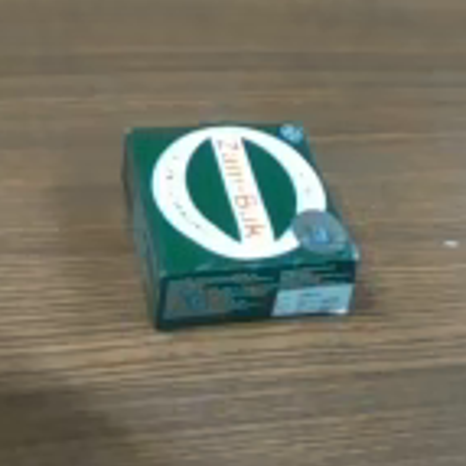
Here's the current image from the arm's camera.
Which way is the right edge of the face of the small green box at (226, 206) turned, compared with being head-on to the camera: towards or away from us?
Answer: away from us
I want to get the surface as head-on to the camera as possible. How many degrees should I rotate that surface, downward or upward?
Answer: turn it downward by 44 degrees
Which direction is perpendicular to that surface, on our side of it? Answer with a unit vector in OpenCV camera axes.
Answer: (0.11, -0.67, -0.73)
